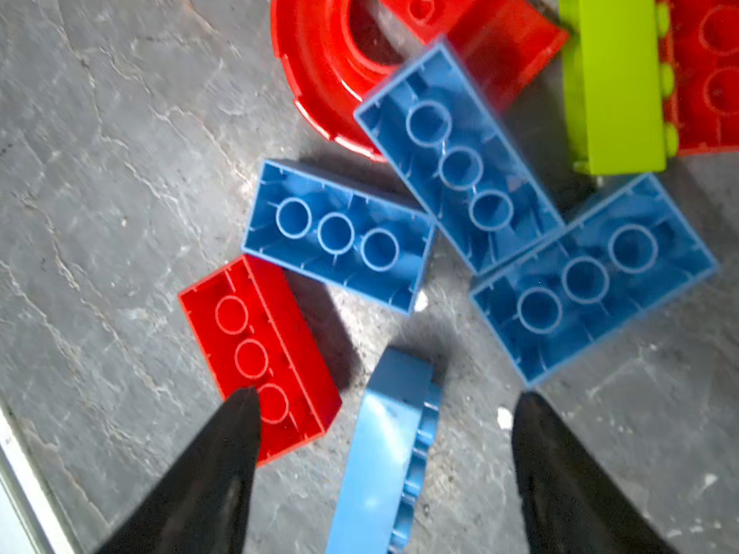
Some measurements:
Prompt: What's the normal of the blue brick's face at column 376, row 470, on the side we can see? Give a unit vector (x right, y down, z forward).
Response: x=-0.25, y=0.24, z=-0.94

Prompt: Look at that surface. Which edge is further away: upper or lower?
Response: lower

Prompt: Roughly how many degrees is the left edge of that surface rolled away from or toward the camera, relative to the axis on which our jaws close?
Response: away by 13°

